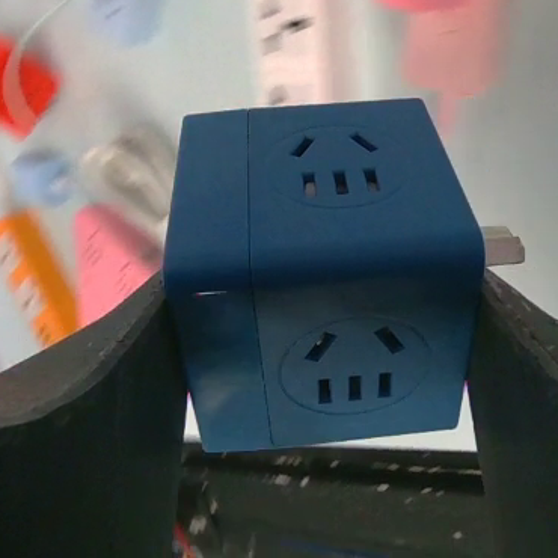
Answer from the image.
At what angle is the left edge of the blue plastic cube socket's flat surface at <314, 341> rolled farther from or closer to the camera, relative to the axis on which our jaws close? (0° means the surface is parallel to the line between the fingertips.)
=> Closer to the camera by 6 degrees
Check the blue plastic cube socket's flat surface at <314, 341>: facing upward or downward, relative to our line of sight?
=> Downward
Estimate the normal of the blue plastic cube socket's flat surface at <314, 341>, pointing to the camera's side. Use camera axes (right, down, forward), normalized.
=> [0.04, 0.68, -0.74]
